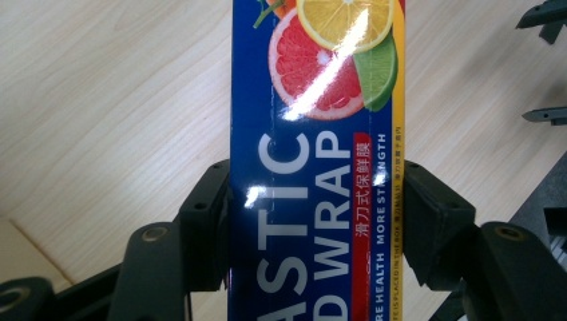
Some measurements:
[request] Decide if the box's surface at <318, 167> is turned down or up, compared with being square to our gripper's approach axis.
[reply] Up
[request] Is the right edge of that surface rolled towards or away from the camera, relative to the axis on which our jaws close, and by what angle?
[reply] Away from the camera by 2 degrees
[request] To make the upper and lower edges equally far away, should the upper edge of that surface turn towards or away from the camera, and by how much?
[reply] 0 degrees
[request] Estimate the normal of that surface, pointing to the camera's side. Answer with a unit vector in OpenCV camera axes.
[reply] (0.04, -0.02, -1.00)
